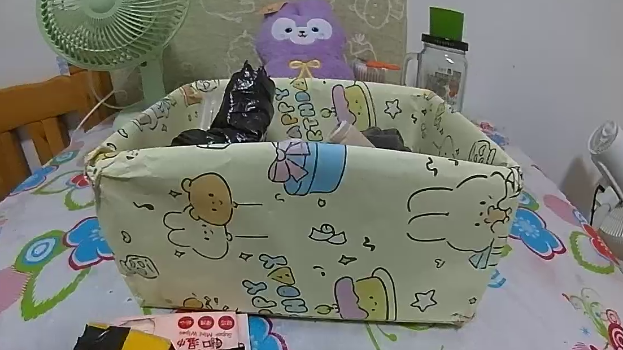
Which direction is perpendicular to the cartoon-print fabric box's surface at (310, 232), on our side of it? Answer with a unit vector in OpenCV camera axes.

x=0.01, y=0.45, z=-0.89

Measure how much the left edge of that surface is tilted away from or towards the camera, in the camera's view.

0 degrees

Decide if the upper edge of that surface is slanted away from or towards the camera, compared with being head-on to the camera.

towards

